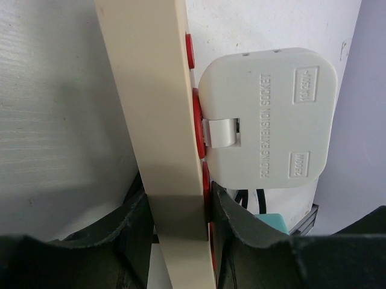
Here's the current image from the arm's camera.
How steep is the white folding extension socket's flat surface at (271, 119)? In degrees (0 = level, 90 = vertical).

55 degrees

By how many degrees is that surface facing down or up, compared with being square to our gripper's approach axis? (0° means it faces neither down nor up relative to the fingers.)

21 degrees up

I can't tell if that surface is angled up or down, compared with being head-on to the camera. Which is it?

down

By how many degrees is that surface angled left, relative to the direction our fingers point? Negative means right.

7

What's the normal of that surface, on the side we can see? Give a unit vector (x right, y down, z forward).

x=-0.12, y=0.45, z=-0.88

